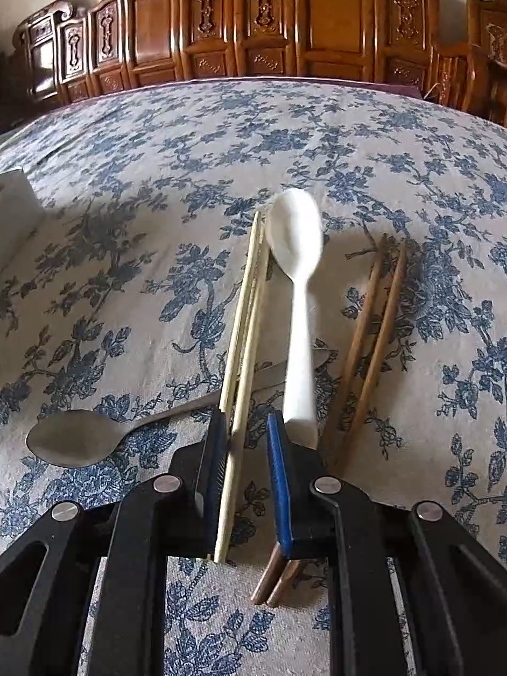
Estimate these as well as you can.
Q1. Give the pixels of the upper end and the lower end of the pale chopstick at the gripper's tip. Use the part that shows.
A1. 266,223 and 221,563

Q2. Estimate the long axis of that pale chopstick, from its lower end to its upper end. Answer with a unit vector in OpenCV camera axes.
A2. [0.11, -0.84, 0.53]

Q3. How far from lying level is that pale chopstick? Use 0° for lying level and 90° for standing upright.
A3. 0°

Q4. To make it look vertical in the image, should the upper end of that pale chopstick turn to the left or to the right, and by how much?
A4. turn it 8° left

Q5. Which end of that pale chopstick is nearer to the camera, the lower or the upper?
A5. lower

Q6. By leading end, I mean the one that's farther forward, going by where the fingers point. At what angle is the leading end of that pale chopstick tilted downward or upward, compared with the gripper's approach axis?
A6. 43° up

